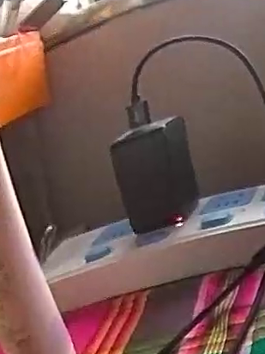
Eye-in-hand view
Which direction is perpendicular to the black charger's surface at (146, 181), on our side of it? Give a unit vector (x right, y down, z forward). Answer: x=-0.27, y=0.25, z=-0.93
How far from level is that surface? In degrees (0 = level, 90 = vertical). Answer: 89 degrees.
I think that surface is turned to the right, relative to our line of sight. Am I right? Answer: No.
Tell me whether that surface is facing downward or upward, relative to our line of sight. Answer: Down.
